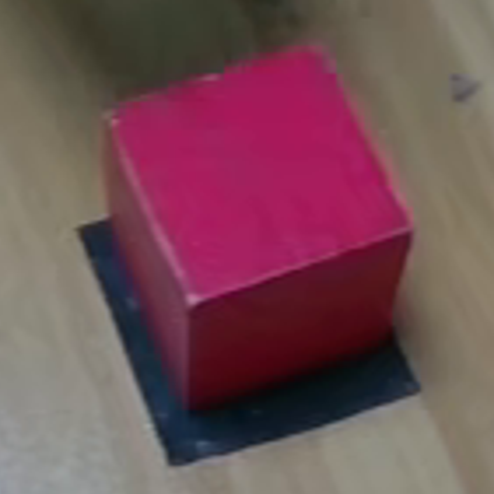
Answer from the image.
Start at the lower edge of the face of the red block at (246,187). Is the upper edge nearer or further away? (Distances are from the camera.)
further away
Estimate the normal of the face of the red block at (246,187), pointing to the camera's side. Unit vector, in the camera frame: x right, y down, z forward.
(0.06, -0.52, -0.85)
